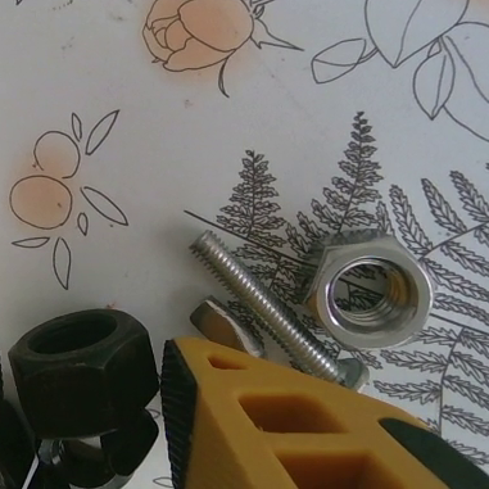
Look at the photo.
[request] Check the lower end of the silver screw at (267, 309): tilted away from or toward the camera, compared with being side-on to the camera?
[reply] away
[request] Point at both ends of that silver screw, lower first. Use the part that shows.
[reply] (345, 392) and (199, 238)
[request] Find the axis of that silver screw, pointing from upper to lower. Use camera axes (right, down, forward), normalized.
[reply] x=0.67, y=0.72, z=0.15
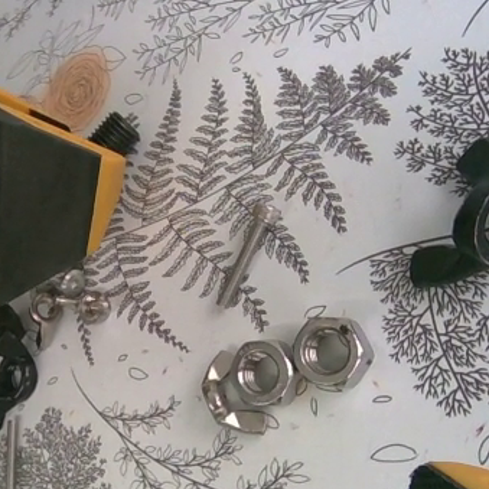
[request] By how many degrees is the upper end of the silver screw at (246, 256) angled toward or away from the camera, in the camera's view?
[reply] 5 degrees toward
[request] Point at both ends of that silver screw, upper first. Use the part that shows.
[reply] (270, 204) and (222, 306)
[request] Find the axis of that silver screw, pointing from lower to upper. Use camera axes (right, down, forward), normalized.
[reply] x=0.41, y=-0.91, z=-0.07
